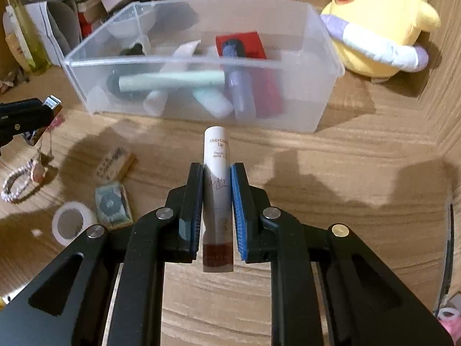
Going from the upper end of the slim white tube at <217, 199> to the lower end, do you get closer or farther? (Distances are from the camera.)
closer
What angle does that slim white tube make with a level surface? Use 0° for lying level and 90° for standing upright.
11 degrees
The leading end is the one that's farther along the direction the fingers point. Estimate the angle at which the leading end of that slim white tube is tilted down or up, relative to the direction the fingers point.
42 degrees up
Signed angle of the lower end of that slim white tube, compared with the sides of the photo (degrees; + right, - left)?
2
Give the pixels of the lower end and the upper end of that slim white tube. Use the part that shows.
<220, 272> and <215, 126>
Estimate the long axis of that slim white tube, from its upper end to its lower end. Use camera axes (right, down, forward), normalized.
x=0.06, y=0.95, z=-0.31
